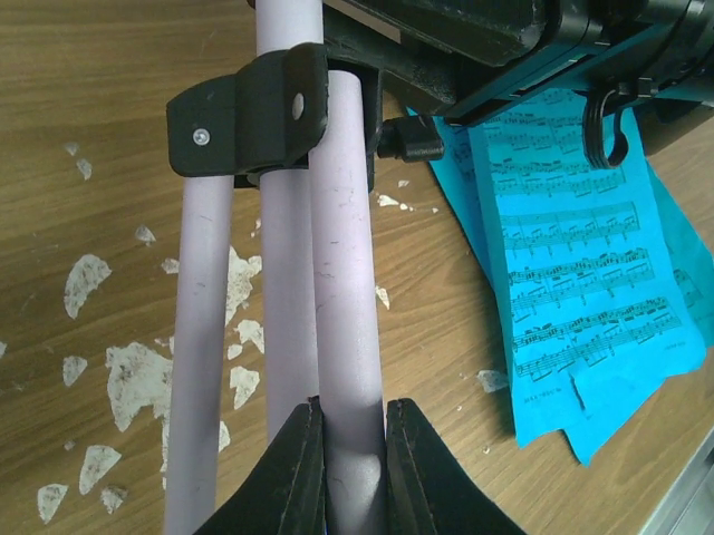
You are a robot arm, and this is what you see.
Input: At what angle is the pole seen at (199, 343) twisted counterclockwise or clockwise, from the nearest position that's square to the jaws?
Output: 2 degrees CW
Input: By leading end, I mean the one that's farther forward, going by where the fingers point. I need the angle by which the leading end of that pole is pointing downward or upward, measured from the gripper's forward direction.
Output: 59 degrees up
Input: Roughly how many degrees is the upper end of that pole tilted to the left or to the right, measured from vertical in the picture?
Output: 3 degrees right
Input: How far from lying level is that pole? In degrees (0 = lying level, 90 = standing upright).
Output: 11 degrees
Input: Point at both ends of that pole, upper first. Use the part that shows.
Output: (207, 173) and (190, 533)
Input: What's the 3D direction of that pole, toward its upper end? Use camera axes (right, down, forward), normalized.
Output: x=0.02, y=-0.99, z=0.10
